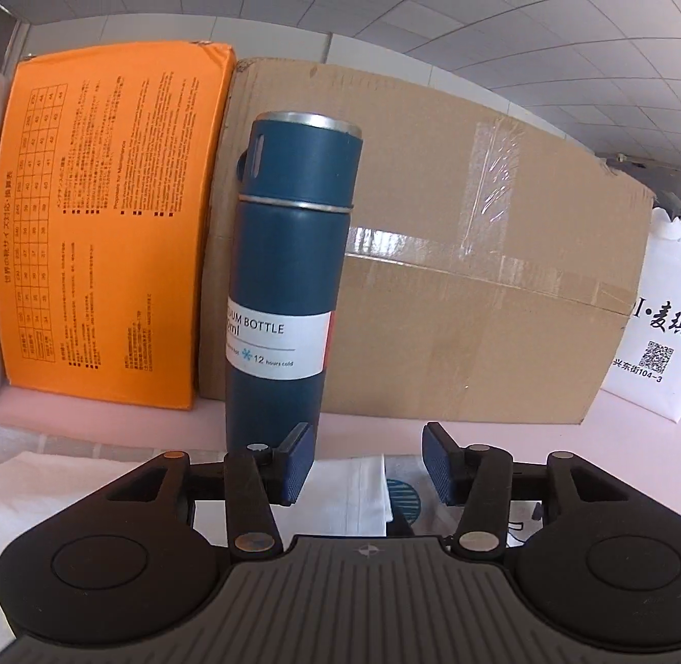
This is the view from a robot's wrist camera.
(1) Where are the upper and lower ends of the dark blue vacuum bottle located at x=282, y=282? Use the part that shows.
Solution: x=308, y=113 and x=268, y=455
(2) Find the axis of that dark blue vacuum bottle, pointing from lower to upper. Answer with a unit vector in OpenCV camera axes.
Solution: [0.15, -0.92, -0.35]
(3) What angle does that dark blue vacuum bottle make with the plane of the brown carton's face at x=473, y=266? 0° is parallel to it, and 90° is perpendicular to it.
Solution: 1 degree
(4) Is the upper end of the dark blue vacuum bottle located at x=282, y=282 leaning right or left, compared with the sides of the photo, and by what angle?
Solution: Right by 7 degrees
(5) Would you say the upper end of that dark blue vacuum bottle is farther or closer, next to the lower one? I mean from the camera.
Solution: Closer
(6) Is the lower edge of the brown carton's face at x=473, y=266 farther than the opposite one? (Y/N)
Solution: Y
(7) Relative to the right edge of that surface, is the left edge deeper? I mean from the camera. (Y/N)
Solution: N
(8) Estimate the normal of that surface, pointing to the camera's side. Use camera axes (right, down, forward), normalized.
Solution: [0.11, 0.35, -0.93]
